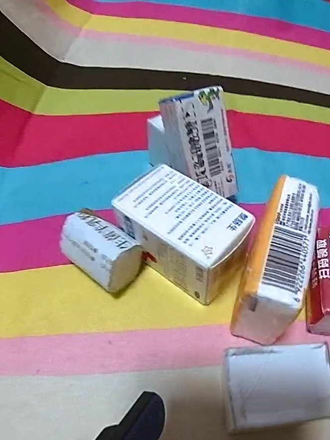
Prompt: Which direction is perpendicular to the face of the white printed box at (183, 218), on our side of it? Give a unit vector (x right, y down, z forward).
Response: [-0.07, -0.64, -0.77]

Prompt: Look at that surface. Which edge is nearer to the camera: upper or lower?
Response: The lower edge.

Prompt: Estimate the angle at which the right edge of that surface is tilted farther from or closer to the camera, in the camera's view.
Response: Closer to the camera by 1°.

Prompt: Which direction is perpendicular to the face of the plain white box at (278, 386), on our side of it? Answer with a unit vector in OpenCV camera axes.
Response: [-0.09, -0.62, -0.78]

